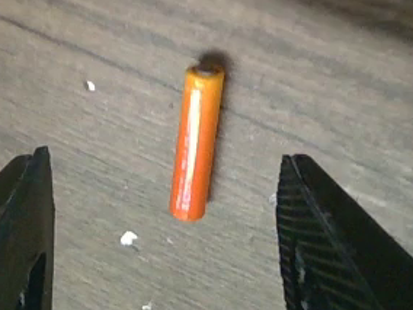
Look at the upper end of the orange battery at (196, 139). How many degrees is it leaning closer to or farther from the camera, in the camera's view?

25° closer

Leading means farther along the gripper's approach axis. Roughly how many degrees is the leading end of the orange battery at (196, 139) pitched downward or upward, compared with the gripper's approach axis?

74° up

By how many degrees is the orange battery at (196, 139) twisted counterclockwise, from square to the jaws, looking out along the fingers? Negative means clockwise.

-8

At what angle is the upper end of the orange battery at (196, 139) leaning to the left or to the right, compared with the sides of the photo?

8° right

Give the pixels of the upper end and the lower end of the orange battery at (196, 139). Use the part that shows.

(207, 63) and (184, 220)

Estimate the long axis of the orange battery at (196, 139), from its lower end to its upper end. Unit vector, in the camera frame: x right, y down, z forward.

[0.15, -0.89, -0.43]

